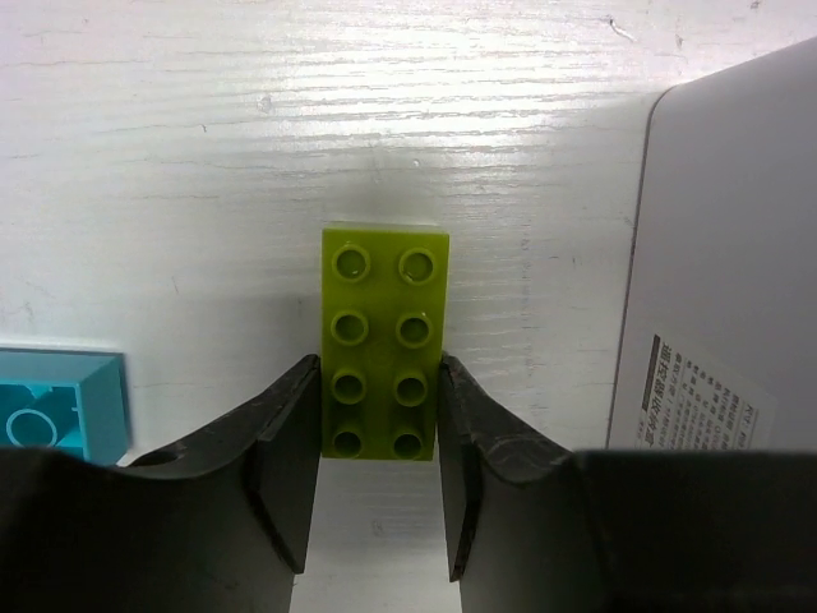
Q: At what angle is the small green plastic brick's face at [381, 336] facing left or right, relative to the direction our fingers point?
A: Right by 2°.
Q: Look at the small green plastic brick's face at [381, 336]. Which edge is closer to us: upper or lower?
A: The upper edge.
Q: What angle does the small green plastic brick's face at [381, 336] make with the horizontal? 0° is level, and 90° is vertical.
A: 3°.
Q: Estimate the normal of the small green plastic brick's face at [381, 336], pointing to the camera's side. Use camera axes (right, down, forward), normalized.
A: (0.04, 0.21, -0.98)
